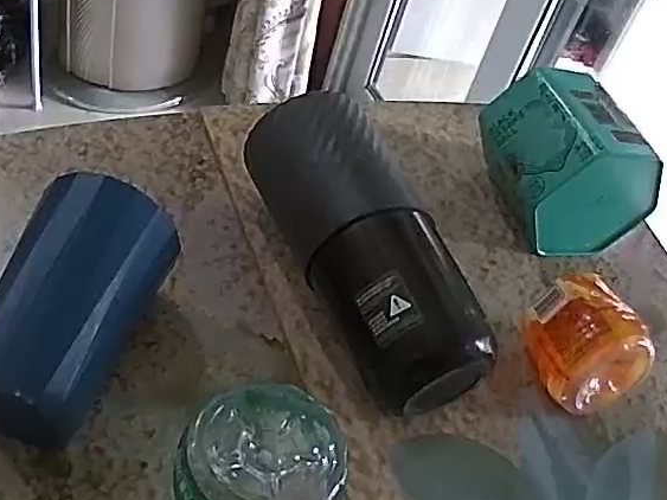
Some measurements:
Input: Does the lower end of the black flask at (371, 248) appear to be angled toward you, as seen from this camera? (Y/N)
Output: Y
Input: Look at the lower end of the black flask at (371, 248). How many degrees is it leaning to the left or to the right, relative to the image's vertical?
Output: 28° to the right
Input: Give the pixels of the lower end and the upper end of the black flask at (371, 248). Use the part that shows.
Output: (448, 401) and (288, 100)
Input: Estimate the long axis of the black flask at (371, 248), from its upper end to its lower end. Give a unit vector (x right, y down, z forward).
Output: x=0.39, y=0.78, z=-0.48
